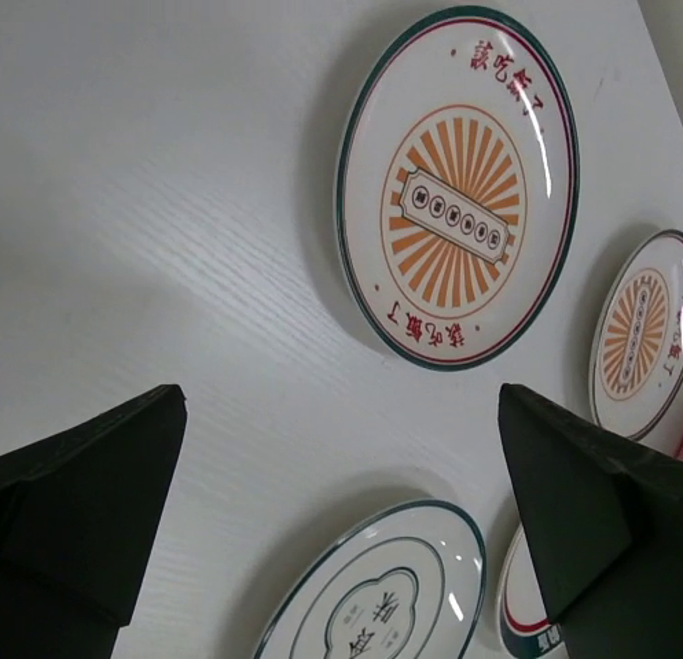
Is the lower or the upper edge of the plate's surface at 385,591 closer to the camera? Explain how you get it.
Normal (right, down, forward): [0.57, 0.22, -0.79]
Result: Upper
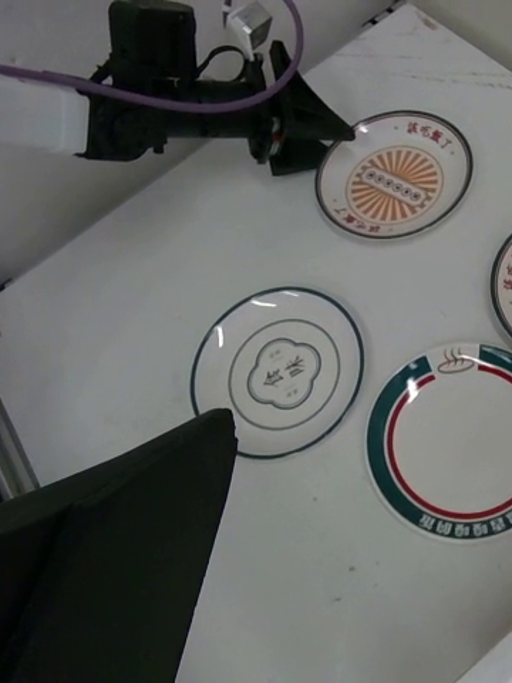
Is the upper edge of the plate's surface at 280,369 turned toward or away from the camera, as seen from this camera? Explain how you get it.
Normal (right, down, forward): [-0.40, -0.38, -0.83]
Result: Away
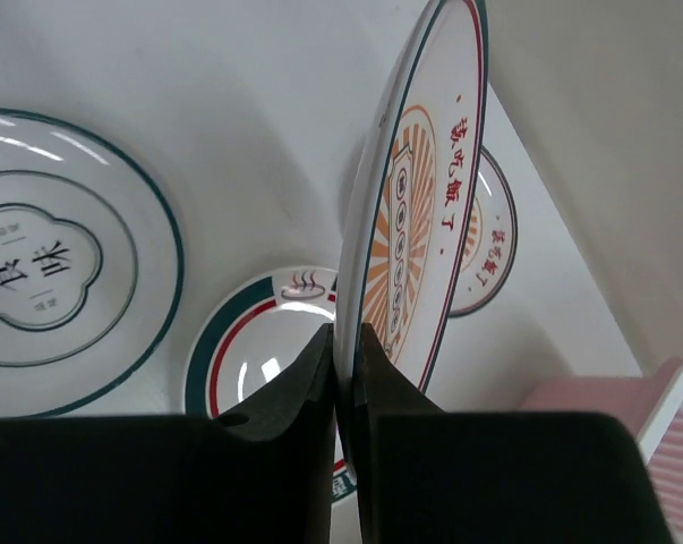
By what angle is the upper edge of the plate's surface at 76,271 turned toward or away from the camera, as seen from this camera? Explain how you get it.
Normal (right, down, forward): [0.43, -0.09, -0.90]
Result: 5° away
